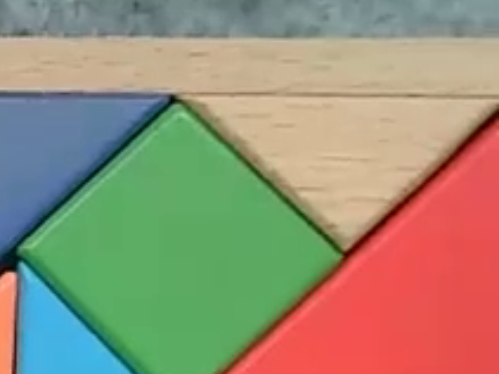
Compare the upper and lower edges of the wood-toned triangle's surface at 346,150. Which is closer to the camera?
lower
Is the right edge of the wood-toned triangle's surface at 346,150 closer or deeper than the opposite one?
deeper
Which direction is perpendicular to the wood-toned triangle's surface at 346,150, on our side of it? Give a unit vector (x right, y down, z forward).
[0.32, -0.32, -0.89]
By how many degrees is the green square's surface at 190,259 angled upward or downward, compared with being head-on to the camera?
15 deg up
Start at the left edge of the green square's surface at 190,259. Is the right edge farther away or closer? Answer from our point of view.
farther away
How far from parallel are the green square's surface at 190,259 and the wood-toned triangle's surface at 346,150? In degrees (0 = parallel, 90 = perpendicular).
1 deg
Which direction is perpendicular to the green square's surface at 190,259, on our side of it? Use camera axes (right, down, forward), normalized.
[0.30, -0.31, -0.90]
